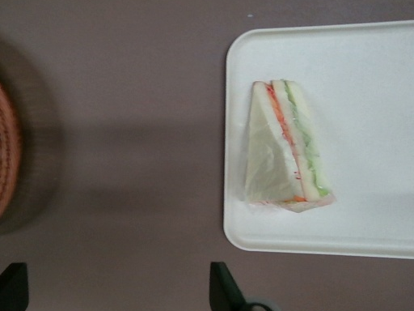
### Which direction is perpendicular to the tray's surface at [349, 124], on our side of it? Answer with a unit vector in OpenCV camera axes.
[-0.01, 0.20, -0.98]

